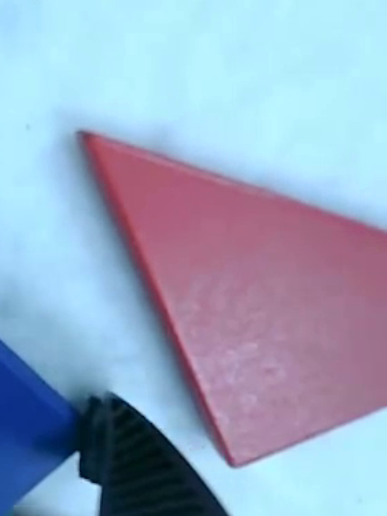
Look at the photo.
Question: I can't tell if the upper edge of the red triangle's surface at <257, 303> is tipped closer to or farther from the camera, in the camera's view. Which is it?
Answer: Closer to the camera

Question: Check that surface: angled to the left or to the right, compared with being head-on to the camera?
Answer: To the right

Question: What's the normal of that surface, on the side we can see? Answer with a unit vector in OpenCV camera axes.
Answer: (0.29, 0.23, -0.93)

